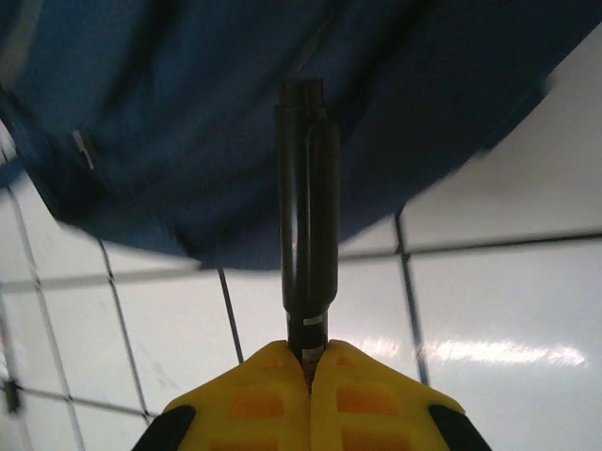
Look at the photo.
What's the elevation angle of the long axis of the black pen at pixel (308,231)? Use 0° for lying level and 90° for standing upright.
3°.
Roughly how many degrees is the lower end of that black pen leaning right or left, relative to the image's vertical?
0°.
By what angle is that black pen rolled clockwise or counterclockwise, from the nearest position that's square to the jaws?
1° clockwise.
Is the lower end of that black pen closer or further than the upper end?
Further.
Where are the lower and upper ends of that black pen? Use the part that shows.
(308,384) and (308,79)
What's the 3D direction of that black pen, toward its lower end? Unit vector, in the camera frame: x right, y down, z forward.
x=0.01, y=0.97, z=0.25
